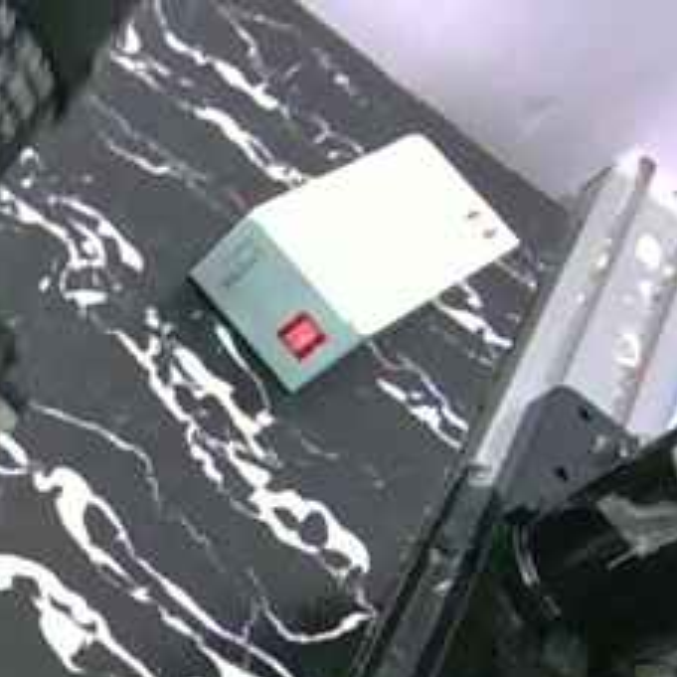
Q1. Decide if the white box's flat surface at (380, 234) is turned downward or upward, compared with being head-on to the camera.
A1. up

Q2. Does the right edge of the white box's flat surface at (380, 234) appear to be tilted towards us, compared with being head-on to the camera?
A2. no

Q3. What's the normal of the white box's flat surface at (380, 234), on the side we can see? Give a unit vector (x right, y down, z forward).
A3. x=0.66, y=-0.57, z=-0.50

